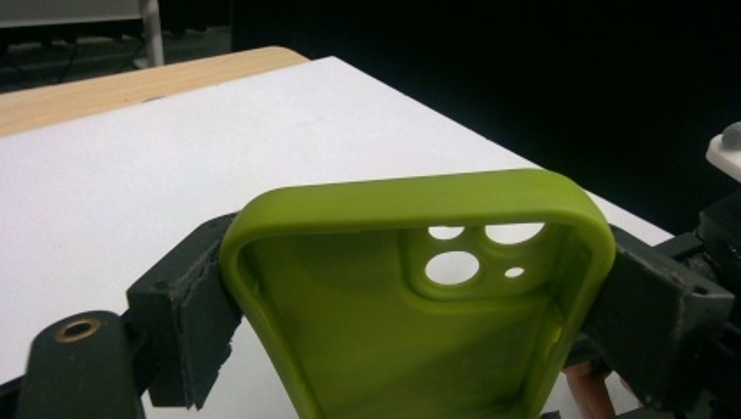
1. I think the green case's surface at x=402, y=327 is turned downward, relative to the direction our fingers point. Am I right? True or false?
true
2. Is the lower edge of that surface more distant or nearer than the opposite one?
more distant
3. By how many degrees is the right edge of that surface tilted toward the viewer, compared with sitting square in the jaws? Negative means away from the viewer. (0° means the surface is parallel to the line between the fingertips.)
-1
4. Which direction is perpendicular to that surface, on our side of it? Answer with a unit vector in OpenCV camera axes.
[0.02, 0.52, -0.85]
